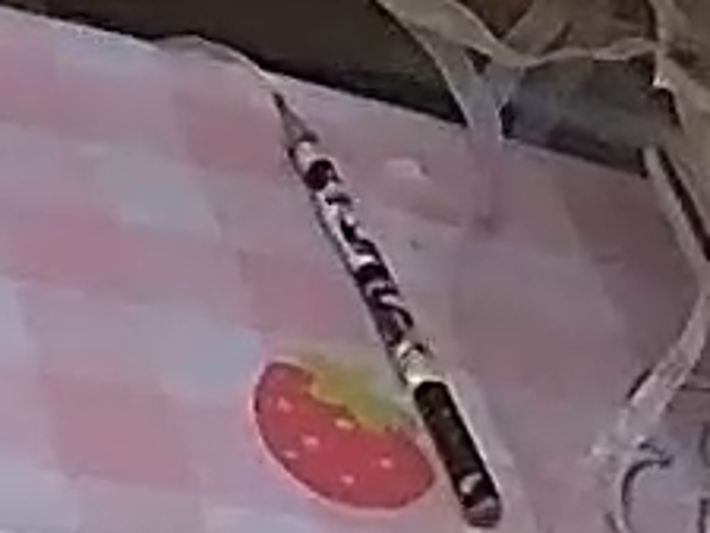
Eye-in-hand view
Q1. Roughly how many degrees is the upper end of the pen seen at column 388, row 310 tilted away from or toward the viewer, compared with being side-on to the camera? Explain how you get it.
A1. Ends: upper column 274, row 94; lower column 492, row 530
Axis, lower to upper (right, down, forward): [-0.34, -0.63, 0.70]
Result: Away by 44°.

